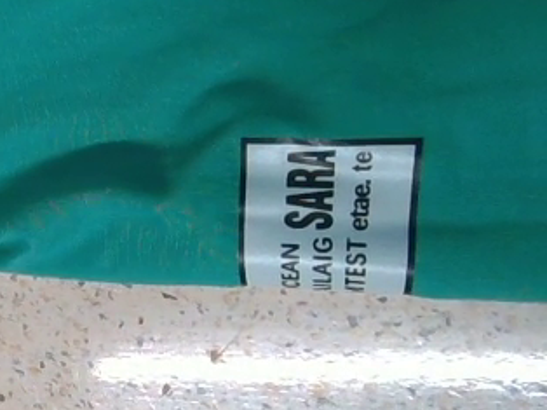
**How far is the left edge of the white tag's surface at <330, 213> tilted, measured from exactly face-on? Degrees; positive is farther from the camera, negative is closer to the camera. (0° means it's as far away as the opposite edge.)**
2

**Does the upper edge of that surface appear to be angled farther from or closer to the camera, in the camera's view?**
closer

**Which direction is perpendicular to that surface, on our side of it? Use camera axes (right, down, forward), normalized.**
(-0.11, 0.15, -0.98)

